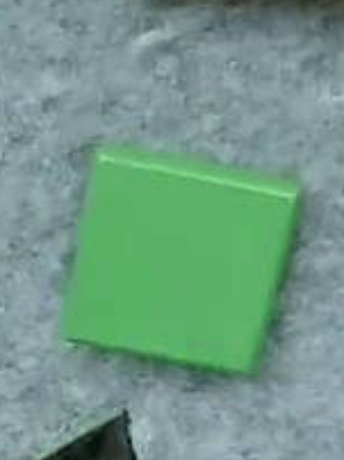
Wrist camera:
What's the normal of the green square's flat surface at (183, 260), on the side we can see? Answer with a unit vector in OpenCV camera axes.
[-0.07, 0.26, -0.96]

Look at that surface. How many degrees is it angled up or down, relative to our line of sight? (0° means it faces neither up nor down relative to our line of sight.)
17° down

